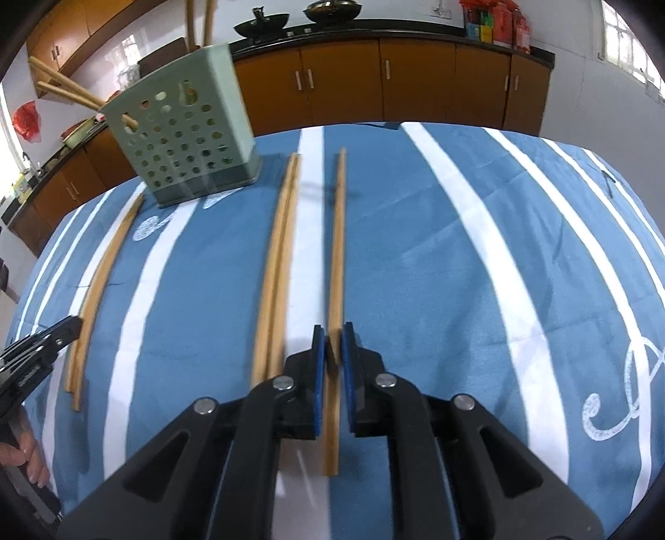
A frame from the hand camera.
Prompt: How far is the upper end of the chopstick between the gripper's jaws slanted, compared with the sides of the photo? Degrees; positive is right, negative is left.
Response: 2

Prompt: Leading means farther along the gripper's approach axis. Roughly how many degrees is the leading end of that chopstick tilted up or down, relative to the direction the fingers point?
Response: Up by 38 degrees

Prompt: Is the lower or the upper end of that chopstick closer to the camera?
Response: Lower

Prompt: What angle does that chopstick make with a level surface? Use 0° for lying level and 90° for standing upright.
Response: 1 degree

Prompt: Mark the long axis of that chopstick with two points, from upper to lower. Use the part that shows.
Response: [341, 148] and [328, 476]

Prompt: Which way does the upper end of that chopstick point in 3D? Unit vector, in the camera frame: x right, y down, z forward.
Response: (0.04, -0.79, 0.61)

